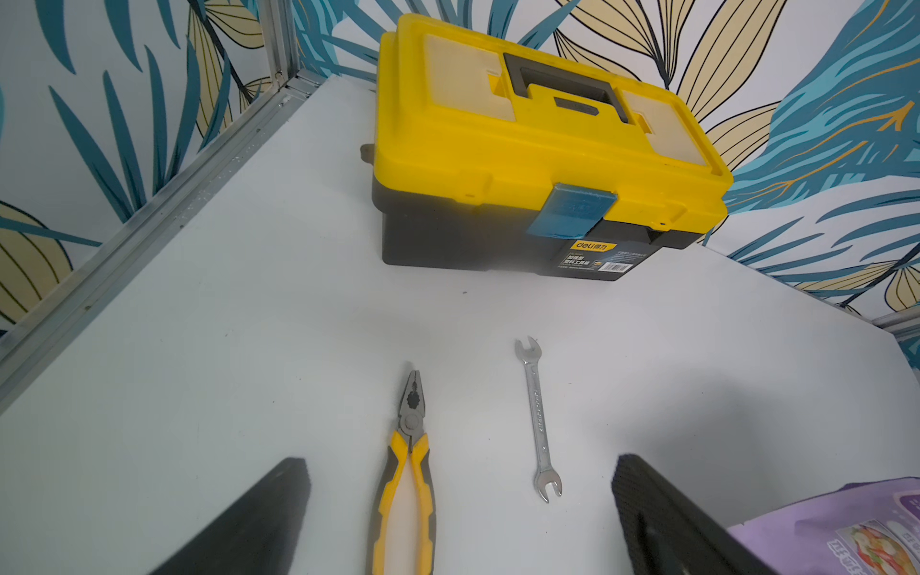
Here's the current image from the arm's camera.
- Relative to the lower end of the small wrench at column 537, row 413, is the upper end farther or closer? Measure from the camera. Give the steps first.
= Ends: upper column 526, row 336; lower column 549, row 502
Axis, lower to upper (right, down, forward): (-0.04, -0.87, 0.49)
Result: farther
